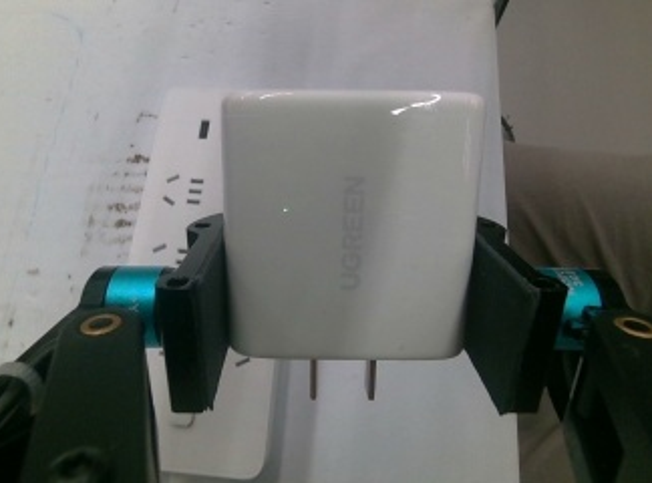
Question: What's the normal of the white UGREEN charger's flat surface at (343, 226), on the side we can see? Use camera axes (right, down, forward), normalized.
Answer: (0.04, 0.22, -0.97)

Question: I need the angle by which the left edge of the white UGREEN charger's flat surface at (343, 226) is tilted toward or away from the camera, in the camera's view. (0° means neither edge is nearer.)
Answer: 4° toward

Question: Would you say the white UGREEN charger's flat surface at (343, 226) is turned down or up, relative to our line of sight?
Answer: down

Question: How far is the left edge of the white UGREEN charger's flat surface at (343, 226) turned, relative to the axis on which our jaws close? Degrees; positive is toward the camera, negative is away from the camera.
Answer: -1

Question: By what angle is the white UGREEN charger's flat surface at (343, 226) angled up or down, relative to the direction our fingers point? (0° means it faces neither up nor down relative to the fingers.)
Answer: 5° up

